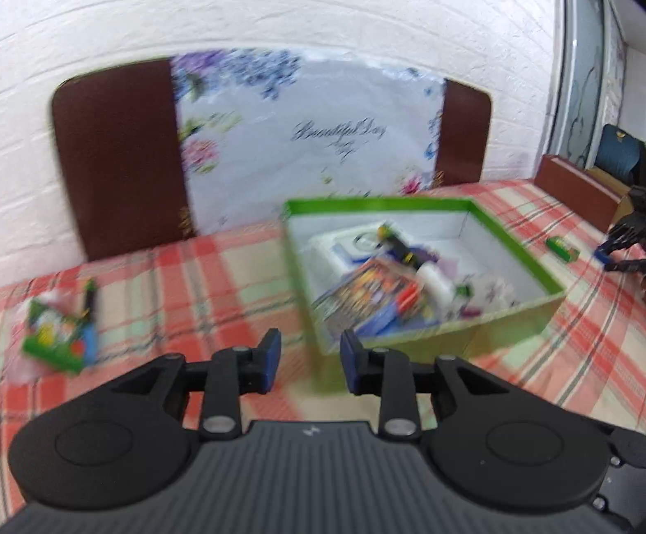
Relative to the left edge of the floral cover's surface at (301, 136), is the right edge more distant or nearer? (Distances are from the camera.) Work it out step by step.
Normal (right, down, forward): x=0.51, y=0.51, z=-0.69
Result: more distant
